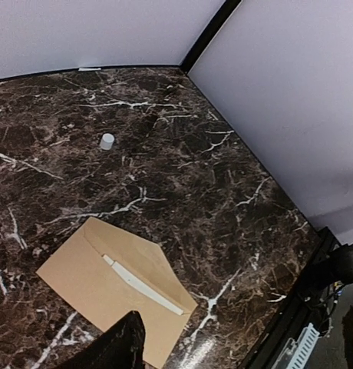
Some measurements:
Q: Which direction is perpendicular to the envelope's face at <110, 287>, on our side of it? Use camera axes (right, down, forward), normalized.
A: (0.39, -0.52, -0.76)
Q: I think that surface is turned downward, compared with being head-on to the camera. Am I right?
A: no
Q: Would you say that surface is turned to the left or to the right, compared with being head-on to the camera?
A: right
